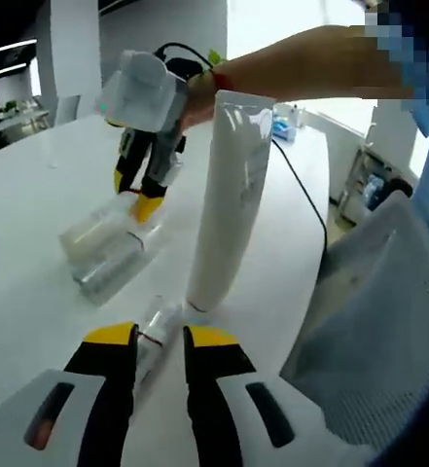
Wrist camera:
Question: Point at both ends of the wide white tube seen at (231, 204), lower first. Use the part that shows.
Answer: (201, 312) and (247, 93)

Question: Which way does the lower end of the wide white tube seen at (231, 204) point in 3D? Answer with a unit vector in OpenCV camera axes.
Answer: (-0.16, 0.76, 0.63)

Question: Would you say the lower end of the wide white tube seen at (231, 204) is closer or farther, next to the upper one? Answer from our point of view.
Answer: Farther.

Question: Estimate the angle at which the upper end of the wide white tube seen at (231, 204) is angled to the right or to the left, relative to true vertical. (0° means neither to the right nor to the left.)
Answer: 2° to the left.

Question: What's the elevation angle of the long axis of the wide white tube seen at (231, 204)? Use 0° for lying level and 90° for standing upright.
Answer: 88°.

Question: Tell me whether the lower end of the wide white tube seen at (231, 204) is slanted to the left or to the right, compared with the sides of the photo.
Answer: To the left.

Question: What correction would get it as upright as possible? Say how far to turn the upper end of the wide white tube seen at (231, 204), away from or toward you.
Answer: Turn it 2° toward me.

